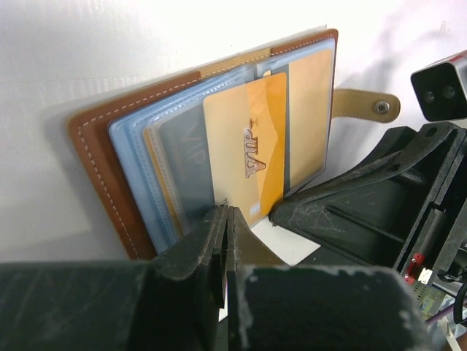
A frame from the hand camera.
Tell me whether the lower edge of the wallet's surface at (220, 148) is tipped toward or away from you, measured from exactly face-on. Away.
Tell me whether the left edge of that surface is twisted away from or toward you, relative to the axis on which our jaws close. Toward.
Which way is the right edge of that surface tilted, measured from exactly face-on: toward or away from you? Away.
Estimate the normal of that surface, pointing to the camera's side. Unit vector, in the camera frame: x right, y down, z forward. x=0.65, y=0.38, z=-0.66
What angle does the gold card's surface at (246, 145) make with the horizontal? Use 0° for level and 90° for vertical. 2°.
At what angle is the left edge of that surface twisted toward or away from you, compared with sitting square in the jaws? Toward by 42°.
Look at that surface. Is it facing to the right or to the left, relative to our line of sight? Right.
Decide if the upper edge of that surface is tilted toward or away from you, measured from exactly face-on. Toward.
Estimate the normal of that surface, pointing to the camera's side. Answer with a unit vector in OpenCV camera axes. x=0.65, y=0.38, z=-0.66
